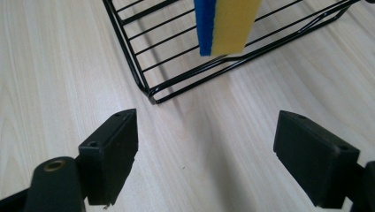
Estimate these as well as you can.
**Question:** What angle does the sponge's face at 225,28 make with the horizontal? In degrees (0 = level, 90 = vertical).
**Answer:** 89°

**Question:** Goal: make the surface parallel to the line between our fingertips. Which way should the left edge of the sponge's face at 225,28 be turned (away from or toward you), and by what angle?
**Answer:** turn it 4° away from me

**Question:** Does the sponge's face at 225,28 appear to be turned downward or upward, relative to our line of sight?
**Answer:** downward

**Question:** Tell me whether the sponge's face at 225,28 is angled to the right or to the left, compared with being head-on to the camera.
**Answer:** to the right

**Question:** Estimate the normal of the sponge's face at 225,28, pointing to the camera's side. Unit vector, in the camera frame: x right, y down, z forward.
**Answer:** x=0.08, y=0.96, z=-0.28

